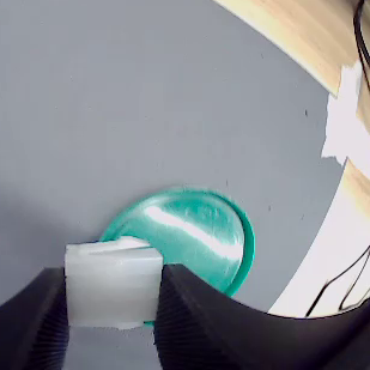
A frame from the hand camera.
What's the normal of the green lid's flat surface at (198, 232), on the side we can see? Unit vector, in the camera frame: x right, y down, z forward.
x=0.27, y=0.06, z=-0.96
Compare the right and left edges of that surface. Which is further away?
right
